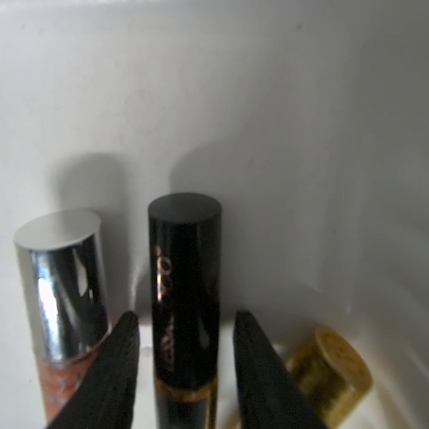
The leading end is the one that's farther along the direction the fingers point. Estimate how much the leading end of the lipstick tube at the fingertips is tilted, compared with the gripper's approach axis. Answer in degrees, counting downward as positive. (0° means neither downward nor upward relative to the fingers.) -76
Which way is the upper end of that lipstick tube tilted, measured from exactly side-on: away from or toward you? toward
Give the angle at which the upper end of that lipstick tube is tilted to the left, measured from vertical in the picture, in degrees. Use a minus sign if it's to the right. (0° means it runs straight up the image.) 0
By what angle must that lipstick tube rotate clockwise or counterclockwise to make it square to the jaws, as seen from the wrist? turn it CW by 1°
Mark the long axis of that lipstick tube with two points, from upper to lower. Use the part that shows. 185,193 and 187,428
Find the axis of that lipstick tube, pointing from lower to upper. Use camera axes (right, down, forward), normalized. (0.02, -0.93, -0.36)
